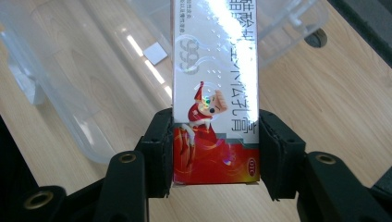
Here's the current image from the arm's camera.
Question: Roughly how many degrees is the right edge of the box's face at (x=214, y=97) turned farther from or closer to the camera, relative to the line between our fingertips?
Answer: Closer by 1 degree.

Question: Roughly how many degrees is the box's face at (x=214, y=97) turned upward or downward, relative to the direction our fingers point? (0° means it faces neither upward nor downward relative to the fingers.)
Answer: Up by 21 degrees.

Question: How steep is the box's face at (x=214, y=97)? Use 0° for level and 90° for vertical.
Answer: 14 degrees.

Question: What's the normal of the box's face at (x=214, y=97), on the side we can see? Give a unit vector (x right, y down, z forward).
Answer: [0.00, -0.06, -1.00]

